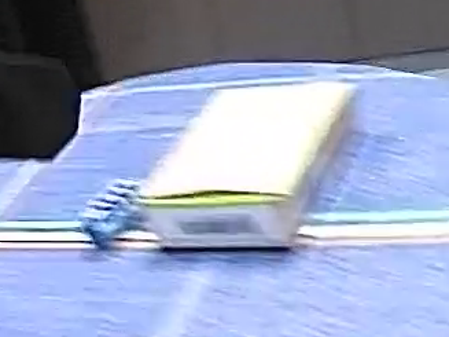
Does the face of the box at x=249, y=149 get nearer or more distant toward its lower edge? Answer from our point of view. nearer
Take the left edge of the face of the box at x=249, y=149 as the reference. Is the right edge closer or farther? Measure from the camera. closer
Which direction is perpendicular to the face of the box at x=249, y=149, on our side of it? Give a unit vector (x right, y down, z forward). (-0.21, -0.86, -0.46)
